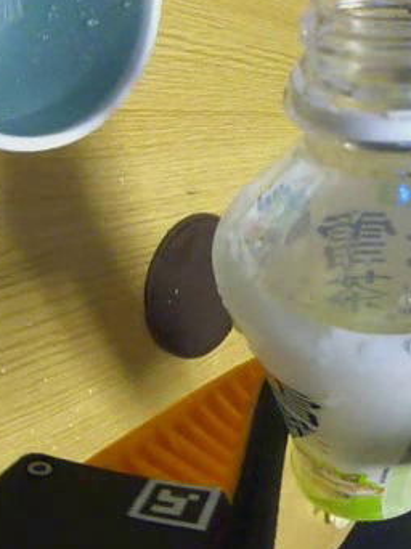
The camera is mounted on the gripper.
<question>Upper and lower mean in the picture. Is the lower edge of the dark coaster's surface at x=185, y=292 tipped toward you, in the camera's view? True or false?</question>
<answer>False</answer>
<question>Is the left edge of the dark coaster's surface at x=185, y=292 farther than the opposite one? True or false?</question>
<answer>False</answer>
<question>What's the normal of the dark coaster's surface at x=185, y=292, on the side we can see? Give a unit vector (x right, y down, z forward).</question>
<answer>[0.81, 0.15, -0.56]</answer>
